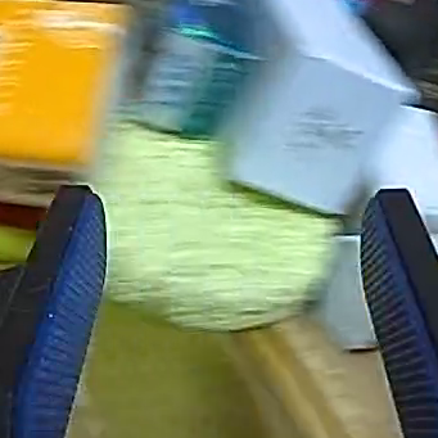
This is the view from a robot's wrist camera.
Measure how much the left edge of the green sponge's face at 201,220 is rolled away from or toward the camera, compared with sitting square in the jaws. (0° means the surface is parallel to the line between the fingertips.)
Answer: toward by 22°
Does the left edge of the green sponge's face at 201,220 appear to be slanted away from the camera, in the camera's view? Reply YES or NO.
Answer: NO
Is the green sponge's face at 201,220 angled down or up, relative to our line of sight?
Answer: up
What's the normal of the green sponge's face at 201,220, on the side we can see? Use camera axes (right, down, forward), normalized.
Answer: (0.38, -0.69, -0.62)
